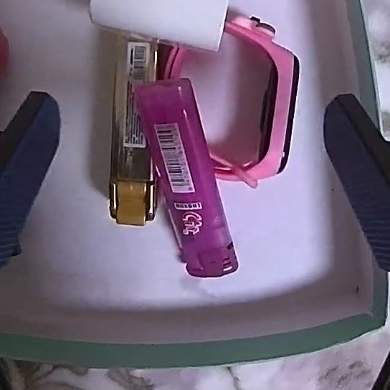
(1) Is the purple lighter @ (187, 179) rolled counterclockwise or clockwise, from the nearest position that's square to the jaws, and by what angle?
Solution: 14 degrees CCW
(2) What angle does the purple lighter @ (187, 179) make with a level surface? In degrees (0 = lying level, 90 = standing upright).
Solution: 18 degrees
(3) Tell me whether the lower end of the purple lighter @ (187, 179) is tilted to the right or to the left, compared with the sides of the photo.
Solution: Right
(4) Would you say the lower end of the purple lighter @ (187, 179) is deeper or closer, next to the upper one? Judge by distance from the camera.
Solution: Deeper
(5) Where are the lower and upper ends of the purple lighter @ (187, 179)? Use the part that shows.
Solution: (216, 277) and (160, 79)
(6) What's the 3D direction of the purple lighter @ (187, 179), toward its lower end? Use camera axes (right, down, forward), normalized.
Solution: (0.23, 0.85, 0.47)
